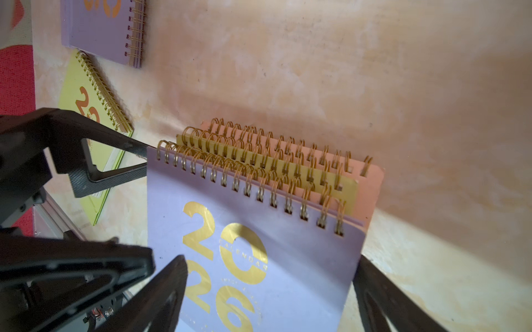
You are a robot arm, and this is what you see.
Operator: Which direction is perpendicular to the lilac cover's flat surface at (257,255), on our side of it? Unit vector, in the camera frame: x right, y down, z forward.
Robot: x=-0.46, y=0.19, z=-0.87
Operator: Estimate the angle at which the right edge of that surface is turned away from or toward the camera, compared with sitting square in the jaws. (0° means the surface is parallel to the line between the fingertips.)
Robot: Toward the camera by 26 deg
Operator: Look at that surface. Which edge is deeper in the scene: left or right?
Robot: The left edge
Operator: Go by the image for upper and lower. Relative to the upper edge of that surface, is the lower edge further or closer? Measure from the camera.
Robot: Further
